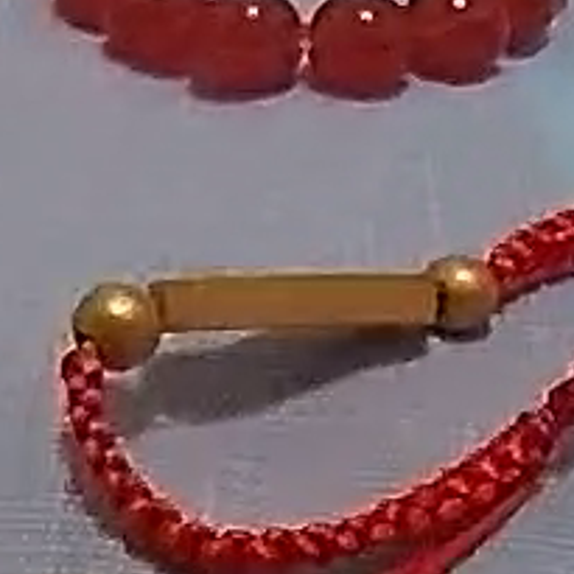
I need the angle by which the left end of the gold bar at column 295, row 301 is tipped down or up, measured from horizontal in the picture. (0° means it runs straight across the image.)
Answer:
1 degree down
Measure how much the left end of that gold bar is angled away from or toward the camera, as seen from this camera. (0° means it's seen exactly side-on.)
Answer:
28 degrees toward
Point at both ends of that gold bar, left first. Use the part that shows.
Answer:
column 153, row 305 and column 438, row 301
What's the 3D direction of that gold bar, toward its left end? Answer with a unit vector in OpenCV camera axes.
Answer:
x=-0.89, y=0.01, z=-0.46
